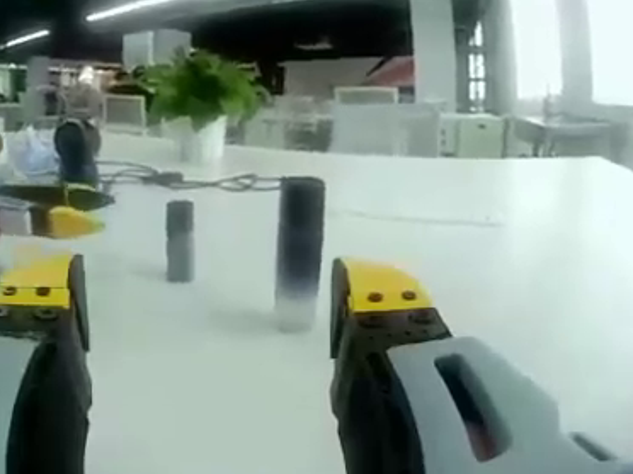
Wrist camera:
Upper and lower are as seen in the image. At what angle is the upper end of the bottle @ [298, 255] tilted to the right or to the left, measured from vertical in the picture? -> 3° right
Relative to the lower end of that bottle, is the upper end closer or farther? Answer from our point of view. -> Closer
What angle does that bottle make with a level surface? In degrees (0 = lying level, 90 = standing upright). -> 87°
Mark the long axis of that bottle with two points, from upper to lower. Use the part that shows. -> [301, 177] and [292, 332]
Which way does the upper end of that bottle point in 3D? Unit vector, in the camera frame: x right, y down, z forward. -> [0.03, -0.94, -0.35]
